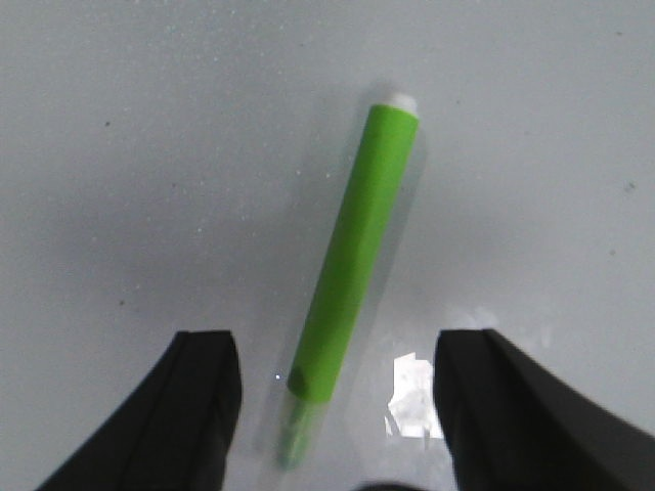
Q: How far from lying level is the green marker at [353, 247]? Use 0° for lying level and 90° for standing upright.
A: 3 degrees
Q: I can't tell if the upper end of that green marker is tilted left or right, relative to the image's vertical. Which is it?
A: right
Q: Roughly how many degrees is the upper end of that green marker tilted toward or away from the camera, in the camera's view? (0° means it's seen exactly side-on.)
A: toward by 7 degrees
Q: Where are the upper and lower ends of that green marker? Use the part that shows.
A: [401, 94] and [305, 402]
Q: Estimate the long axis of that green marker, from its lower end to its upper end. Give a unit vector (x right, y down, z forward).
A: [0.29, -0.95, -0.12]
